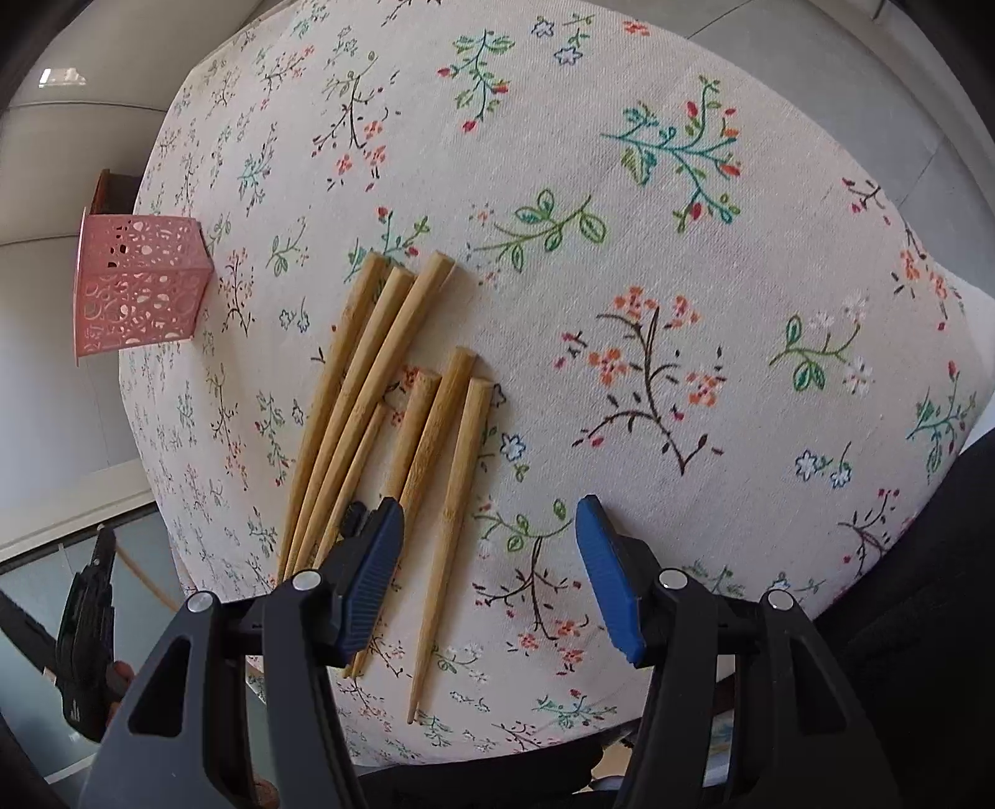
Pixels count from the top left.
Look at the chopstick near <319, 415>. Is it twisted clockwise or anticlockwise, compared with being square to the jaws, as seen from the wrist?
Clockwise.
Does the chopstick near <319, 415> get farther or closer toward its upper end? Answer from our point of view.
Closer.
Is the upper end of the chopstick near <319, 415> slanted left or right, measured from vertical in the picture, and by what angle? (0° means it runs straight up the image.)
17° right.
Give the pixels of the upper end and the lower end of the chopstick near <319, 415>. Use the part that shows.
<380, 255> and <279, 580>
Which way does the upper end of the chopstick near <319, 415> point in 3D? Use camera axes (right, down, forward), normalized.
x=0.48, y=-0.80, z=-0.37
